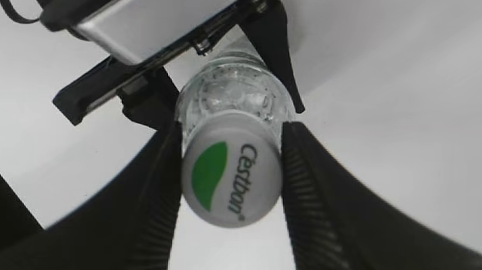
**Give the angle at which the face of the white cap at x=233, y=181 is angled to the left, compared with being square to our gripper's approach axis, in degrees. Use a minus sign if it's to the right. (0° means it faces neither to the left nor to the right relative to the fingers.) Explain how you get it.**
Normal (right, down, forward): x=0.07, y=0.31, z=-0.95
Fingers: x=-0.04, y=-0.56, z=0.83
Result: -2

